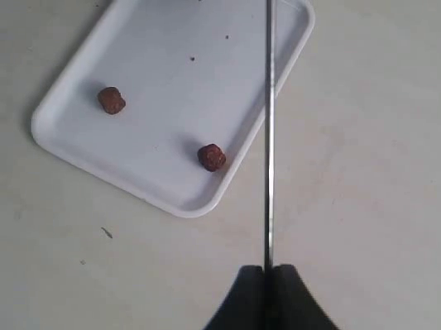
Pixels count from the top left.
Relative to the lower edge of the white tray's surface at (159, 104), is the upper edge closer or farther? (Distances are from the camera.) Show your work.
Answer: Normal (right, down, forward): (-0.06, -0.30, -0.95)
Result: farther
